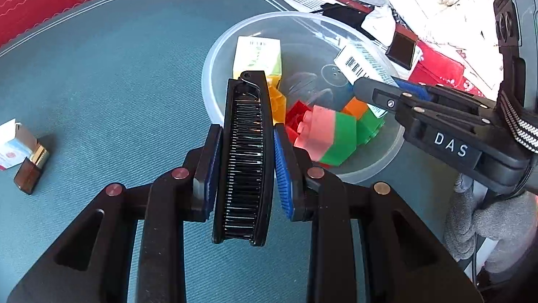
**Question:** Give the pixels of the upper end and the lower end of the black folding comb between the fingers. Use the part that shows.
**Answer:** (250, 70) and (240, 245)

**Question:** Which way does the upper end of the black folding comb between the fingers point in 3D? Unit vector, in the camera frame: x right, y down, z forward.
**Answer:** [-0.01, -0.92, 0.38]

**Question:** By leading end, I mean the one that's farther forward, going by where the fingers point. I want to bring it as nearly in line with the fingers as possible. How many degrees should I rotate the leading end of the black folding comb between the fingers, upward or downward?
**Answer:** turn it 32° down

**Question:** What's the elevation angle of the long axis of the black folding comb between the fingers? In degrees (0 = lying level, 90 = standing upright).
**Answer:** 3°

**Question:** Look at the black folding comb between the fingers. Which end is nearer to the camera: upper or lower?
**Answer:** lower

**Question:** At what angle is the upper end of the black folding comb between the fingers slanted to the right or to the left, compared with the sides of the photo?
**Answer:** 3° right

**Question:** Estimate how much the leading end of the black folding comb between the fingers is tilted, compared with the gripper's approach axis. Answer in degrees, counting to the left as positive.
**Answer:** -4

